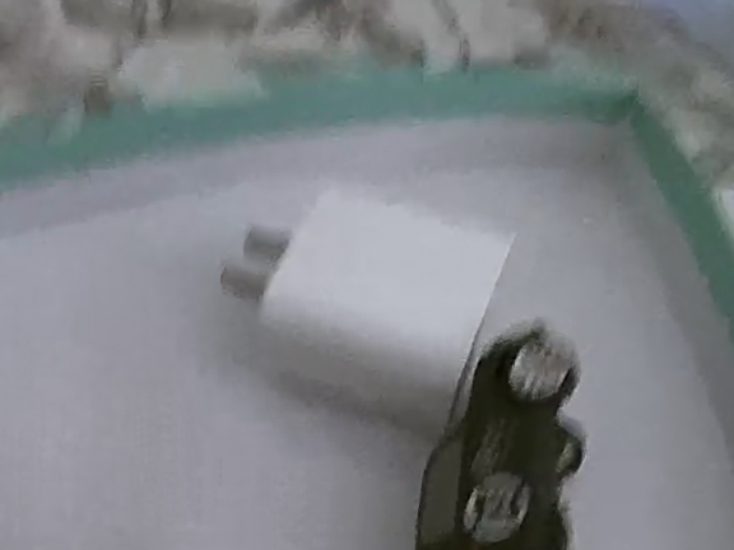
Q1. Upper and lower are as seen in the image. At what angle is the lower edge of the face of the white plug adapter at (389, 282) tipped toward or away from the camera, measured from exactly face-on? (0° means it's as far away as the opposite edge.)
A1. toward by 37 deg

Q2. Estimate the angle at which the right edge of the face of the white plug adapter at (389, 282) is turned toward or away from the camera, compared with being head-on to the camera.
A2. away by 3 deg

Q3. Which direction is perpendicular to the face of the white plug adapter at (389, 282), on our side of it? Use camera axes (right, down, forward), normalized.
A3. (0.01, -0.61, -0.79)

